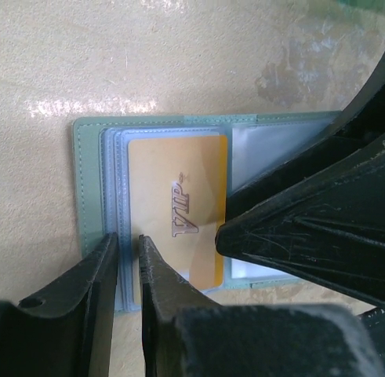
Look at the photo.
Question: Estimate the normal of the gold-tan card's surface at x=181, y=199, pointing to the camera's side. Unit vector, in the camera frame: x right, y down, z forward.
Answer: (0.41, 0.16, -0.90)

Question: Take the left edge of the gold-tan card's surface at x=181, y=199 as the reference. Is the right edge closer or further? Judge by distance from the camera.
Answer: Further.

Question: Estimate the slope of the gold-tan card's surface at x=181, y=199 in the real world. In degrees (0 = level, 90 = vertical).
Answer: 7 degrees.

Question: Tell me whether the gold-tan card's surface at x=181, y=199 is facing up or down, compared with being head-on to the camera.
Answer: Down.

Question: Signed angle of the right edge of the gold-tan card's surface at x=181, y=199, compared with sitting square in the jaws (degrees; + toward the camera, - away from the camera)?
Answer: -15

